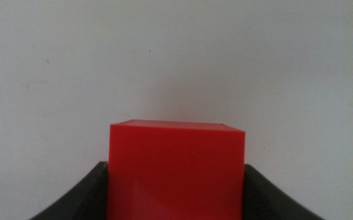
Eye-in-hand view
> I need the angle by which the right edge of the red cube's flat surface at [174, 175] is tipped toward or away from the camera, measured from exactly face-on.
away from the camera by 1°
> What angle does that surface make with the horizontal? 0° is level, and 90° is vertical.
5°
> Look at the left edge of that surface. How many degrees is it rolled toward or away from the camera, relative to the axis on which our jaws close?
away from the camera by 3°
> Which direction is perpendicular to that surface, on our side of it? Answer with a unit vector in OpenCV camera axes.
[0.02, -0.05, -1.00]
